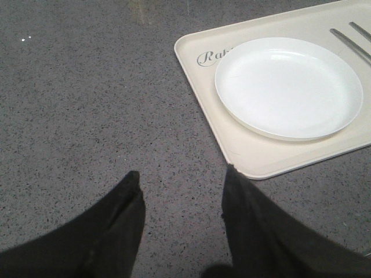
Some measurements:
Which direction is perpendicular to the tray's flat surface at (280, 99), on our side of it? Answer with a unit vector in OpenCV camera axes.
[-0.05, -0.58, -0.81]
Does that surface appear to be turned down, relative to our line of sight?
no
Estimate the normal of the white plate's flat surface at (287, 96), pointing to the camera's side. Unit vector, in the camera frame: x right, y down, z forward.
[-0.05, -0.57, -0.82]
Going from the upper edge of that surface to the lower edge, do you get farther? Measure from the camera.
no
